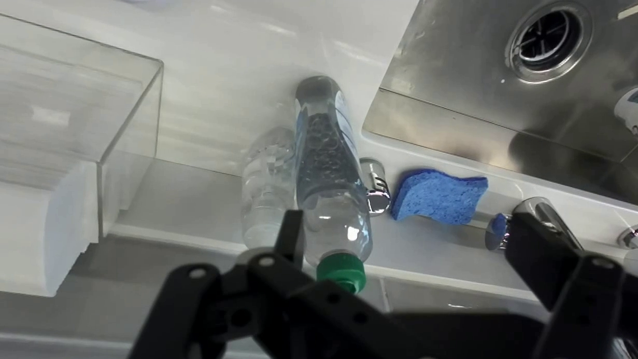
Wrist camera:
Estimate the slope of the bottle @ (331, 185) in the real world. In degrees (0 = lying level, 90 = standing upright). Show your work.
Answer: Ends: upper (317, 76); lower (344, 294)
Axis, lower to upper (right, down, forward): [-0.08, -0.79, 0.61]
Up: [0.06, 0.61, -0.79]
Result: 76 degrees
